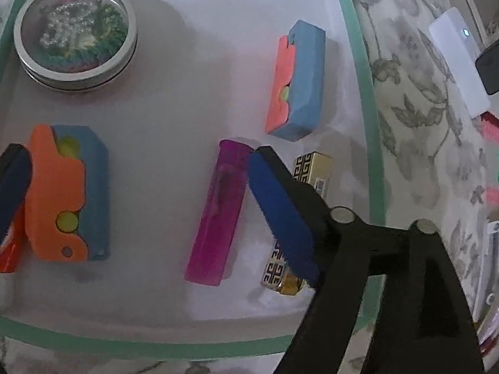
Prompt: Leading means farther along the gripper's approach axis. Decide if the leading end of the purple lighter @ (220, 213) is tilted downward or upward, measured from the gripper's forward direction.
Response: Upward.

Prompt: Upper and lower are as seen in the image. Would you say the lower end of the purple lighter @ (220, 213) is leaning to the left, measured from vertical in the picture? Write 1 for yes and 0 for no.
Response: 1

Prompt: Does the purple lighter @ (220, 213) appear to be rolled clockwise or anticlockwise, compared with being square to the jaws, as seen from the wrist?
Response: Clockwise.

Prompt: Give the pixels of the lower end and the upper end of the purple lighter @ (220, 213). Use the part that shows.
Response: (201, 284) and (235, 140)

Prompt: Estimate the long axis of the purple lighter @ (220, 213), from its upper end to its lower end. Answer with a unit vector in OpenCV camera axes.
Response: [-0.17, 0.98, -0.13]

